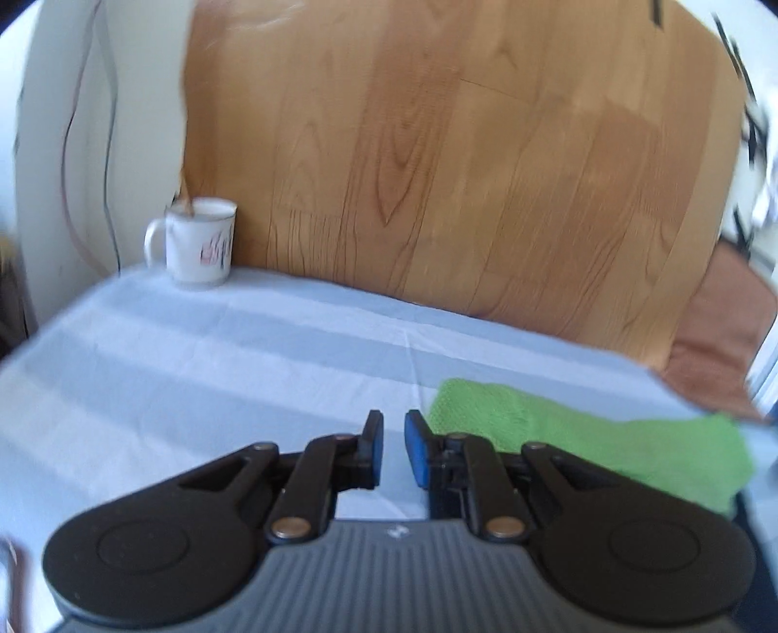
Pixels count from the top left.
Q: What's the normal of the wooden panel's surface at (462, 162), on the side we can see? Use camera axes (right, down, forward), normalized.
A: [0.00, 0.49, -0.87]
